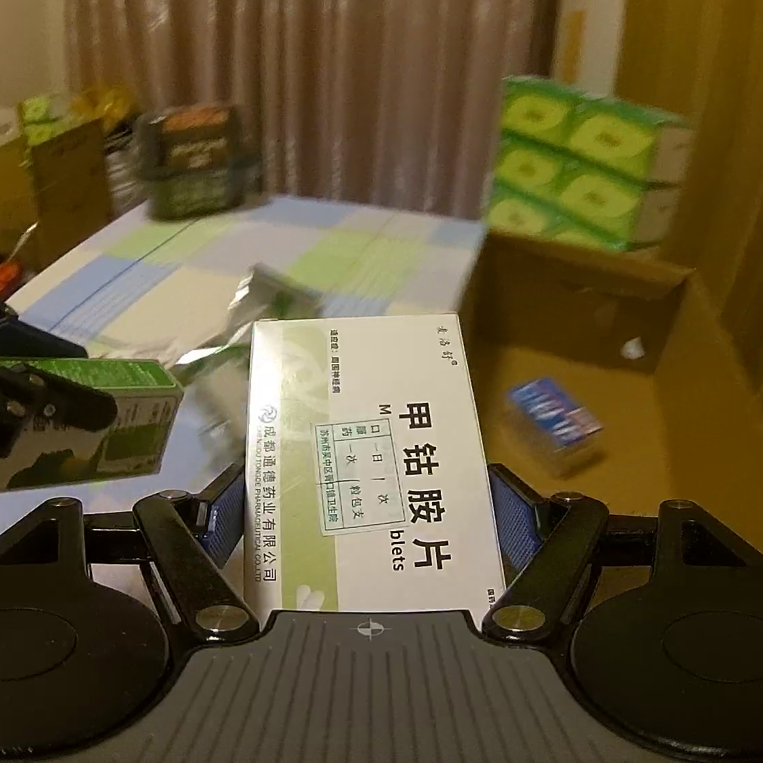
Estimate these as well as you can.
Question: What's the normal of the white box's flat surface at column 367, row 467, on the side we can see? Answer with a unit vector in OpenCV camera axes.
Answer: [0.07, -0.51, -0.86]

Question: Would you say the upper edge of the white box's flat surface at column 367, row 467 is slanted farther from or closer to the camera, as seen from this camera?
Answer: Farther.

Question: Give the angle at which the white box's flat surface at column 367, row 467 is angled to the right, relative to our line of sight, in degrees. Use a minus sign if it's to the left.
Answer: 3

